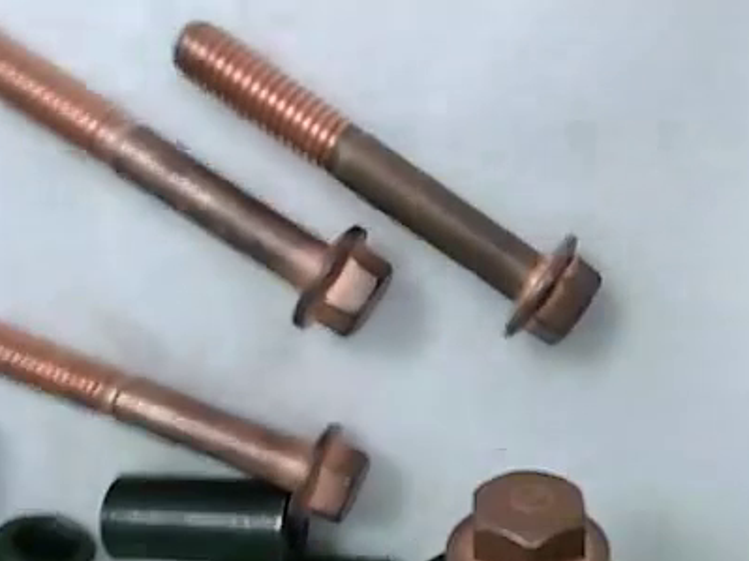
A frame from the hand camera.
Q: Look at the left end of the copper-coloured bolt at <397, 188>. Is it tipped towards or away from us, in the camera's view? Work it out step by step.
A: Ends: left <178, 37>; right <581, 315>
Axis, right to left (right, down, forward): x=-0.83, y=-0.54, z=0.15
Result: Away from us.
